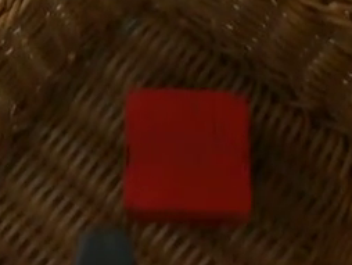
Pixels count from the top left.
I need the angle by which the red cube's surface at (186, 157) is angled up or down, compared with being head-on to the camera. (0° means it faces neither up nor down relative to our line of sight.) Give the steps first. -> Normal (right, down, forward): x=0.02, y=-0.25, z=-0.97
Result: Up by 13 degrees.
